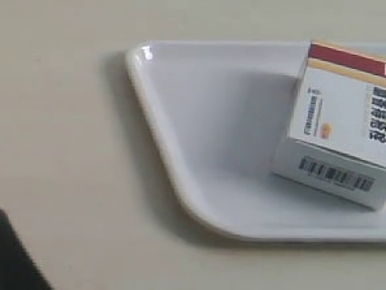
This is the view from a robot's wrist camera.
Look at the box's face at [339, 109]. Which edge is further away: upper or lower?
the upper edge
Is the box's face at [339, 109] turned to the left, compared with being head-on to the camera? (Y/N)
N
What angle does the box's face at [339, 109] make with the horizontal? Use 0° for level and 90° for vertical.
1°
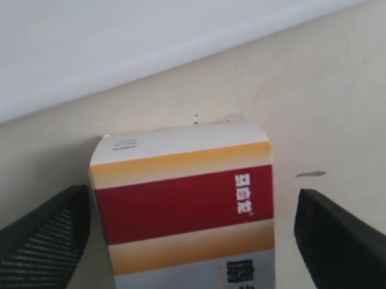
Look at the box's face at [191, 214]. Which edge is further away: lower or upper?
the lower edge
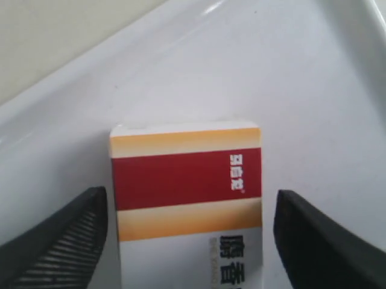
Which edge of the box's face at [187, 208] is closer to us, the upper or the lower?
the upper edge
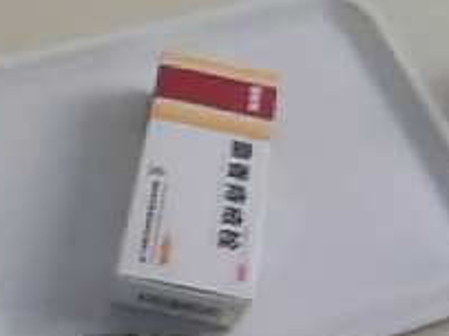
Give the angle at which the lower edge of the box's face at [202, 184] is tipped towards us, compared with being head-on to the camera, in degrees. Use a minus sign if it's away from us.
31
